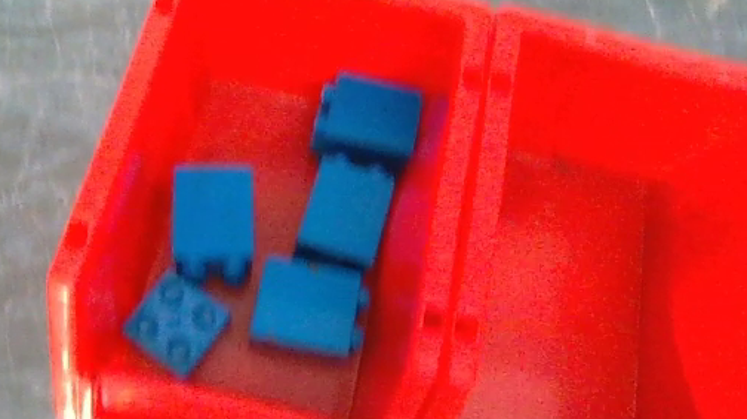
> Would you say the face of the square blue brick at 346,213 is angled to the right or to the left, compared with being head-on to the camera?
To the right
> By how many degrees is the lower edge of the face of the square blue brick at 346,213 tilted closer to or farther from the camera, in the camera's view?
23 deg closer to the camera
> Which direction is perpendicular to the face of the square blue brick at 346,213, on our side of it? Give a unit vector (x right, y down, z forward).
[0.23, -0.39, -0.89]
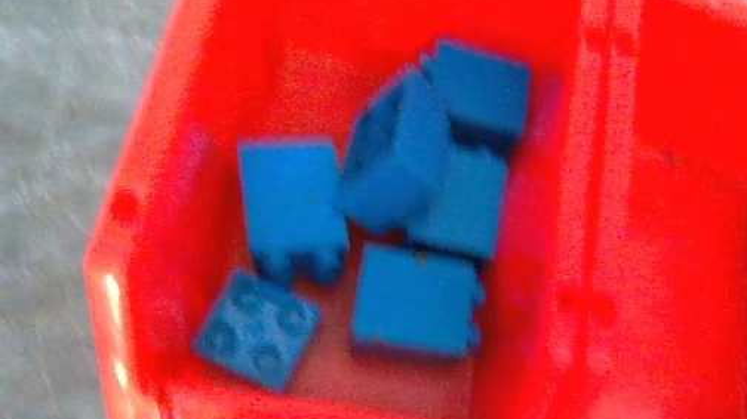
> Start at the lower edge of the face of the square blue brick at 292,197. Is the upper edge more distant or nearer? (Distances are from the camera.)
More distant
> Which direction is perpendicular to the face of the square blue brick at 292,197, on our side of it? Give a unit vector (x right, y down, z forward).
[0.05, -0.43, -0.90]
